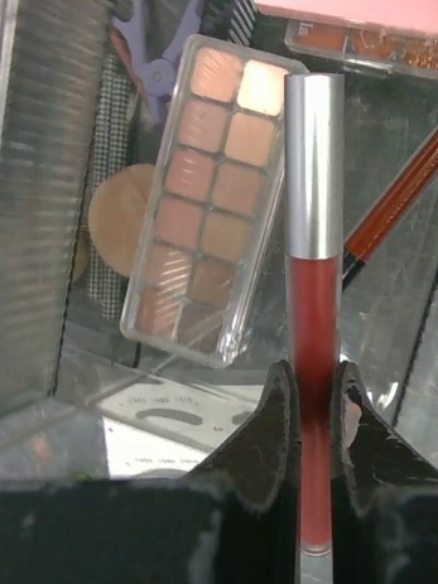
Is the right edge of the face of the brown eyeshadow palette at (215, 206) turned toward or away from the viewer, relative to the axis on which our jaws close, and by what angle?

toward by 9°

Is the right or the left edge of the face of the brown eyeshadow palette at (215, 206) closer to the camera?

right

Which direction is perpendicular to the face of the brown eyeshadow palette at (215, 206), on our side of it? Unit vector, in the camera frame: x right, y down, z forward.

[-0.33, 0.14, -0.93]

